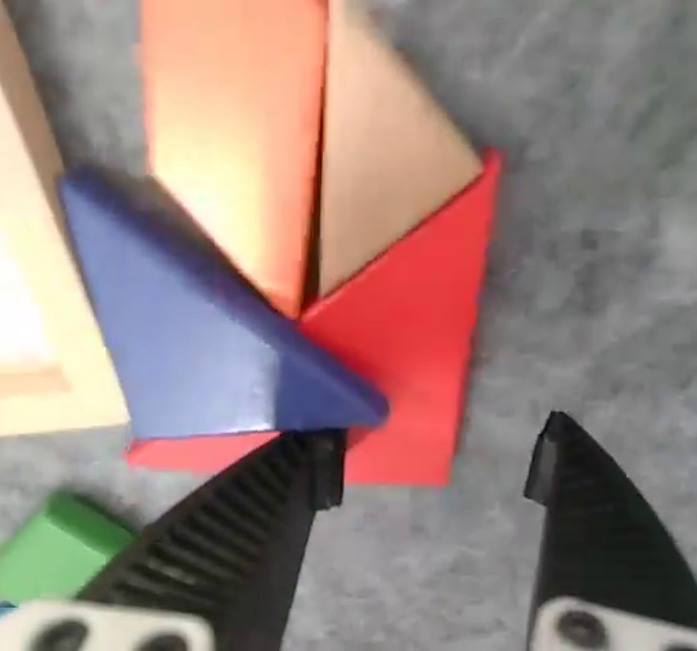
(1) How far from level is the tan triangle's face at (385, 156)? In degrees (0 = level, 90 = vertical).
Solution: 2 degrees
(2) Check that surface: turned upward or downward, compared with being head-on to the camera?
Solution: downward
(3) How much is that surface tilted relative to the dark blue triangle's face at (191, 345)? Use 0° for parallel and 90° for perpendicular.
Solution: 7 degrees
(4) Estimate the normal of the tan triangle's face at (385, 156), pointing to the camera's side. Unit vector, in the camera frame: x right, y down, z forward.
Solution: x=-0.03, y=0.53, z=-0.85
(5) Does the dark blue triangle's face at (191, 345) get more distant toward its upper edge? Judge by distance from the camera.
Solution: no
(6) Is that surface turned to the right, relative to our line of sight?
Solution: no
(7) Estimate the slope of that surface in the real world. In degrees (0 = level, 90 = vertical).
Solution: 5 degrees
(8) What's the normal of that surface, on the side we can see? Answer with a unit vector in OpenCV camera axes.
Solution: x=-0.15, y=0.51, z=-0.85
